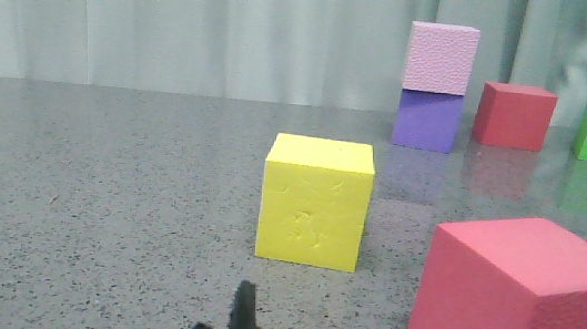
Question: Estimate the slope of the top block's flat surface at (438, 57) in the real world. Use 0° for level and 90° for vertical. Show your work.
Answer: Normal (right, down, forward): (-0.19, 0.30, -0.94)
Up: (0.12, -0.94, -0.30)
Result: 89 degrees.

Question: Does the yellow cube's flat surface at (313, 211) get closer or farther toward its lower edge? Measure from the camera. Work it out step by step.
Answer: Normal (right, down, forward): (-0.11, 0.29, -0.95)
Result: Farther.

